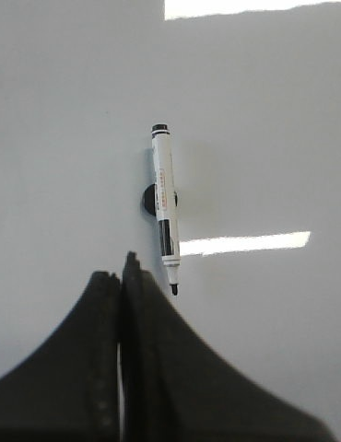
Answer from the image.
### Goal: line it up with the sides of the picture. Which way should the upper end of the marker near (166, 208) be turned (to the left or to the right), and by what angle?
Turn it right by 5 deg

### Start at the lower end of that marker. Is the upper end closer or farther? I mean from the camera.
Farther

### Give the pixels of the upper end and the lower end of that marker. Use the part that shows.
(159, 124) and (173, 294)

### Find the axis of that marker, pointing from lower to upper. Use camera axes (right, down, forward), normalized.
(-0.08, -0.98, 0.17)

